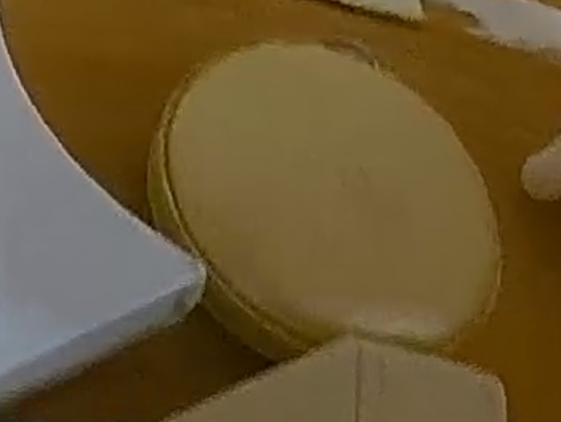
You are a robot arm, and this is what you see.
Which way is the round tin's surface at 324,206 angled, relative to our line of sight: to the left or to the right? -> Right
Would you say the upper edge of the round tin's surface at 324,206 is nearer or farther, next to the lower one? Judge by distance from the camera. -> Farther
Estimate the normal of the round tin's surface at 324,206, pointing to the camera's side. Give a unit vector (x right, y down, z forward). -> [0.35, -0.48, -0.81]
